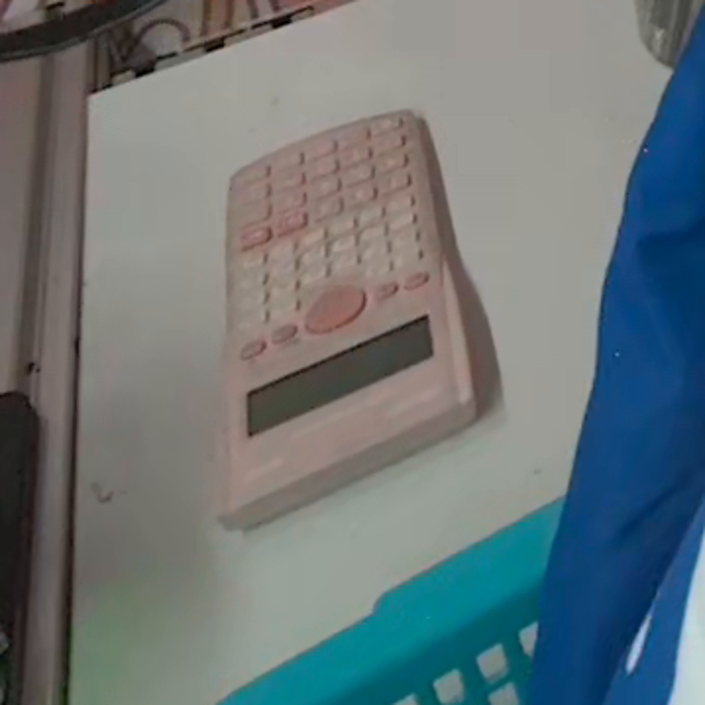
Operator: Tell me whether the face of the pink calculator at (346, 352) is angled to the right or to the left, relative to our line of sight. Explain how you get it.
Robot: Normal (right, down, forward): x=-0.31, y=-0.58, z=-0.75
Result: Left
